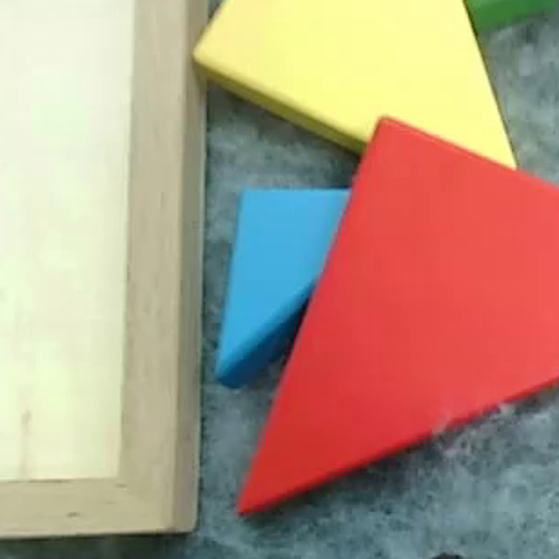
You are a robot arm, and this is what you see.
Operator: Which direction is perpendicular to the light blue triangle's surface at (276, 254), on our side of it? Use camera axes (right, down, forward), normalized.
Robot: [-0.38, -0.33, -0.86]
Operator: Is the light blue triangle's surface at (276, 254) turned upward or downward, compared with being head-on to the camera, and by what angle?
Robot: upward by 23 degrees
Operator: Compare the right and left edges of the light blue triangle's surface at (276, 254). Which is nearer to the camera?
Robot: the right edge
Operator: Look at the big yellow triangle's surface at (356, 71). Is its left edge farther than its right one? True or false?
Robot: true
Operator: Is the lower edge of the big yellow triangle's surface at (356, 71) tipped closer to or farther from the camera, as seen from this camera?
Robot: closer to the camera
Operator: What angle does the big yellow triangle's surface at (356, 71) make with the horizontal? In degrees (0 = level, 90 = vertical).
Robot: 0 degrees
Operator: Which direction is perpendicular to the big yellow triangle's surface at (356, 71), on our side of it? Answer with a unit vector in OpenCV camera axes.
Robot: [-0.32, -0.31, -0.89]
